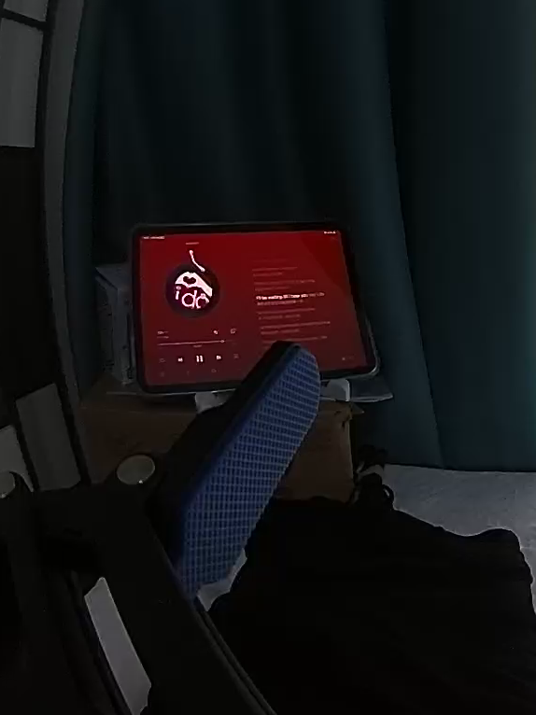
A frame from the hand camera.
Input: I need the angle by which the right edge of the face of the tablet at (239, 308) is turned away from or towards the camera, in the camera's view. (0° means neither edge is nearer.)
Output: 0 degrees
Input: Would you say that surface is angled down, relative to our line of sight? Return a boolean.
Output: False
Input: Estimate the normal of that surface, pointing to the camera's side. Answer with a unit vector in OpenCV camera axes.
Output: x=0.03, y=-0.26, z=-0.96
